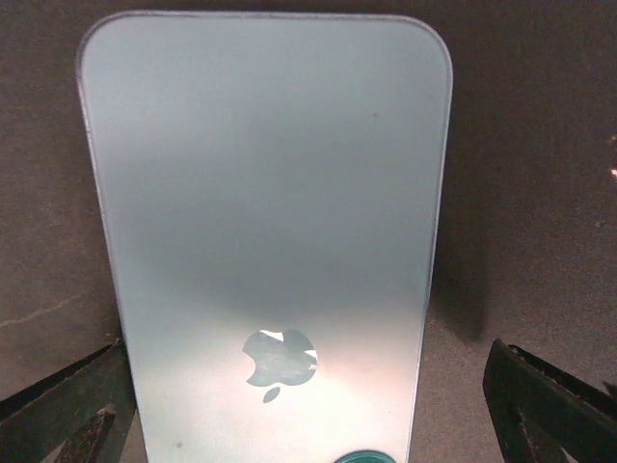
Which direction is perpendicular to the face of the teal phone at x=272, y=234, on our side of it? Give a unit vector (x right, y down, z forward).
x=0.09, y=0.29, z=-0.95

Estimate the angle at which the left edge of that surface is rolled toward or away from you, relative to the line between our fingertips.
6 deg toward me.

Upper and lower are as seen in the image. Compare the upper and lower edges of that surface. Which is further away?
The lower edge.

